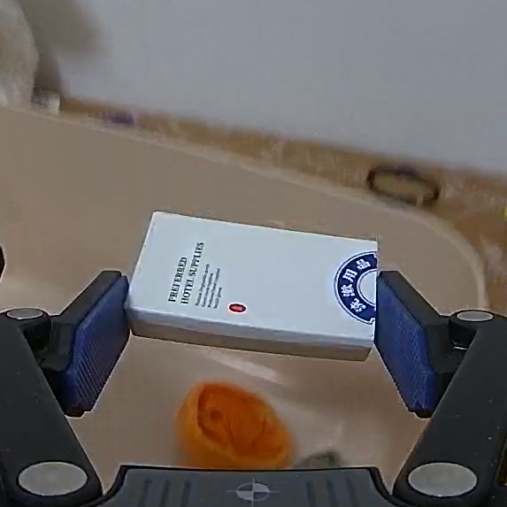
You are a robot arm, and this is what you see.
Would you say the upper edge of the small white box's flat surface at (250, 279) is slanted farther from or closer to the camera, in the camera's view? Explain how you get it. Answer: Normal (right, down, forward): x=0.01, y=-0.59, z=-0.81
Result: Farther.
